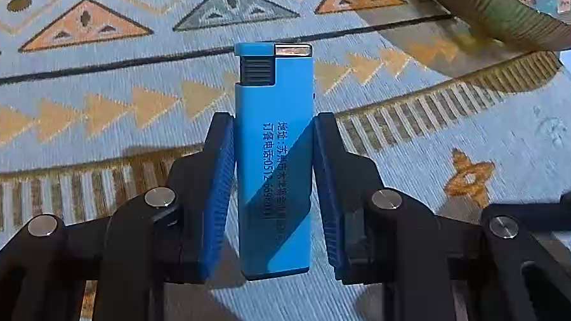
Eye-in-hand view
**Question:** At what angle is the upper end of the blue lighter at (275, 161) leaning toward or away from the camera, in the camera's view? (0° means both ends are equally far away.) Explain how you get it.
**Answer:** Ends: upper (275, 42); lower (274, 279)
Axis, lower to upper (right, down, forward): (0.00, -0.97, -0.26)
Result: toward by 17 degrees

